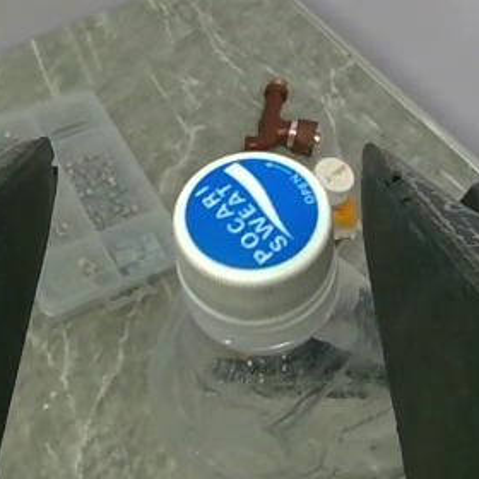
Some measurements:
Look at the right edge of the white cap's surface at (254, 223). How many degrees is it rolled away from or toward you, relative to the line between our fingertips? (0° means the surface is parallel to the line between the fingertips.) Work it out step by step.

Normal (right, down, forward): (-0.10, -0.48, -0.87)
Line between the fingertips: (1.00, 0.01, 0.00)
Result: 6° toward.

